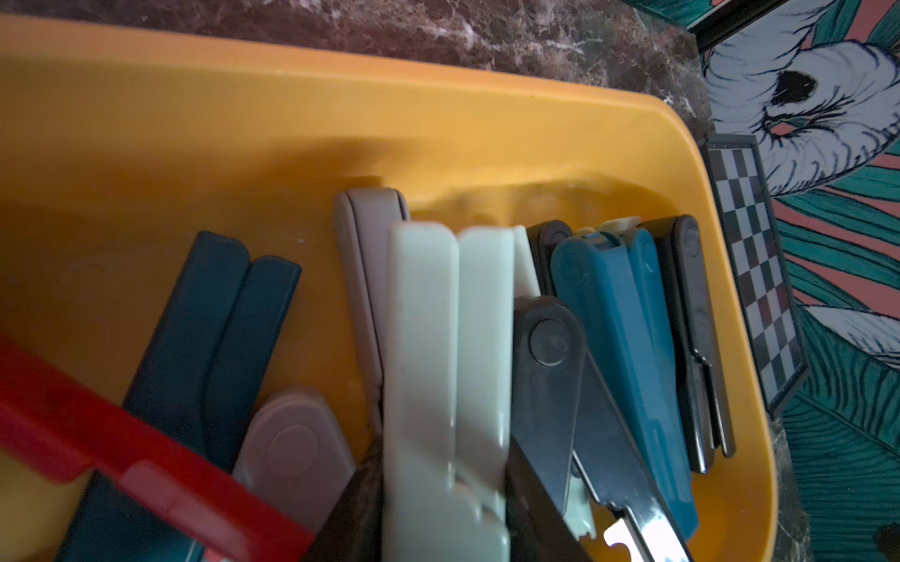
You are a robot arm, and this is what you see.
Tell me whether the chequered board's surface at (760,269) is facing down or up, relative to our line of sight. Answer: Up
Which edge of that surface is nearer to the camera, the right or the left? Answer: Left
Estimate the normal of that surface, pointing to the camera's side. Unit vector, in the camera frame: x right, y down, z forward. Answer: x=0.50, y=-0.11, z=-0.86
